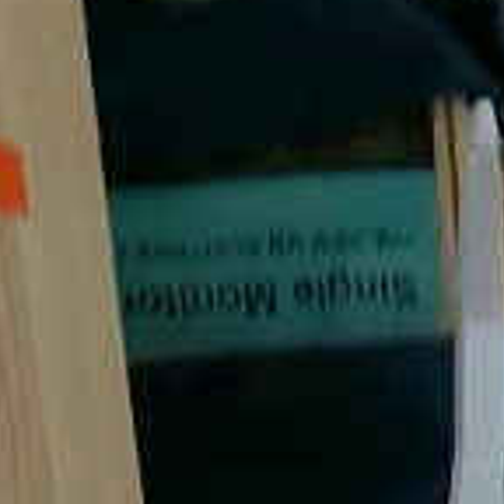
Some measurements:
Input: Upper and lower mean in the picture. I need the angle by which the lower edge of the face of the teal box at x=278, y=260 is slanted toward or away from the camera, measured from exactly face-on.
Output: Toward the camera by 2°.
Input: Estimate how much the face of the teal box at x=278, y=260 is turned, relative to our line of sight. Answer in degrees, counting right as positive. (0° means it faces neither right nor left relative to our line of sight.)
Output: -5
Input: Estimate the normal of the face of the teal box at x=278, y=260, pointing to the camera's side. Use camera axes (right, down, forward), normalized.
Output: [-0.11, -0.04, -0.99]
